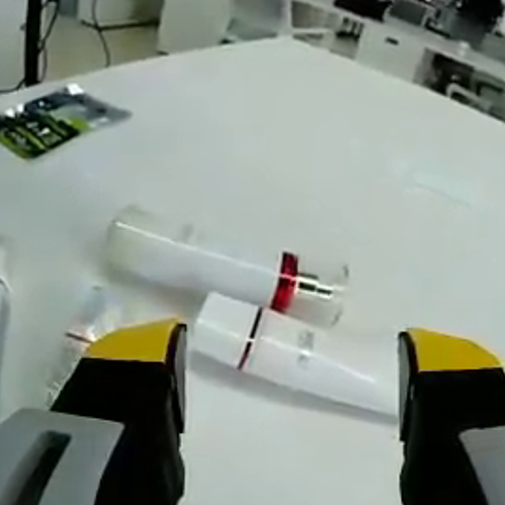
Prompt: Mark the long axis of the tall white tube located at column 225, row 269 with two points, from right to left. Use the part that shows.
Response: column 344, row 295 and column 108, row 234

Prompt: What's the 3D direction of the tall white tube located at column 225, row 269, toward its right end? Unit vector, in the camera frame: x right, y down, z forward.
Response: [0.97, 0.24, 0.01]

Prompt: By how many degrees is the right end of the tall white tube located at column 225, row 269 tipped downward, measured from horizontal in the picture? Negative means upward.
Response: 15

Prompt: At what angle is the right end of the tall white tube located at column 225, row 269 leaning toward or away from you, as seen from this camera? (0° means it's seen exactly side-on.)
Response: 3° toward

